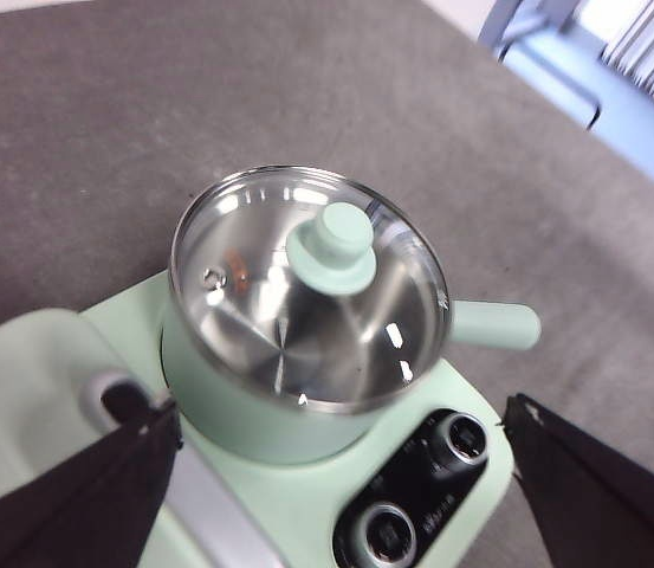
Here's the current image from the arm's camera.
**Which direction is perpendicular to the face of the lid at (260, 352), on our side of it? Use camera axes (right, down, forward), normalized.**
(0.32, -0.55, -0.77)

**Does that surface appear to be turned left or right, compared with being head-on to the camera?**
Right

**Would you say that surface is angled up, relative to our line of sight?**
Yes

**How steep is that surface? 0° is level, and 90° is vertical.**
2 degrees

